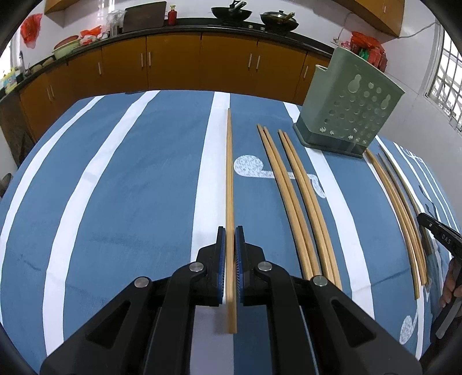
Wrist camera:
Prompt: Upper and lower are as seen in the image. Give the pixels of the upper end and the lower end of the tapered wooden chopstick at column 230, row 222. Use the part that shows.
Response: column 228, row 108 and column 231, row 333

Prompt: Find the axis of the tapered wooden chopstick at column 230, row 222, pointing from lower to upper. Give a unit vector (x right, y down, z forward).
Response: [-0.01, -0.78, 0.63]

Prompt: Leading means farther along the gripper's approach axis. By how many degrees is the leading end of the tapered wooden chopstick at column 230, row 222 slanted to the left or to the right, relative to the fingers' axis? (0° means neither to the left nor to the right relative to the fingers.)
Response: To the left by 1°

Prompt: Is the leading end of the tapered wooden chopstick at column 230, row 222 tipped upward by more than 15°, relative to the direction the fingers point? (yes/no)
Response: Yes

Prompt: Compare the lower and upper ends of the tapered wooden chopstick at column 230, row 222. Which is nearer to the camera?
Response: The lower end

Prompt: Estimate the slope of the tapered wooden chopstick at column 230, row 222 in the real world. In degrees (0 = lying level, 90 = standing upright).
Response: 0°

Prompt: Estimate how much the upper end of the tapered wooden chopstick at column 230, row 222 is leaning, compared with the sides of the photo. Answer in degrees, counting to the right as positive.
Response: -1

